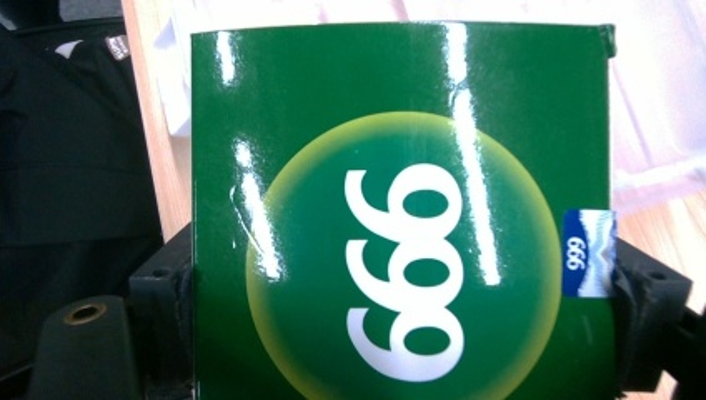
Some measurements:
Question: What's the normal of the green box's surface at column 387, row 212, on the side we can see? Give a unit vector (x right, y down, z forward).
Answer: (0.00, 0.02, -1.00)

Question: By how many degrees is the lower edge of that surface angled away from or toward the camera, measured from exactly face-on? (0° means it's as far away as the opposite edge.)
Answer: away by 3 degrees

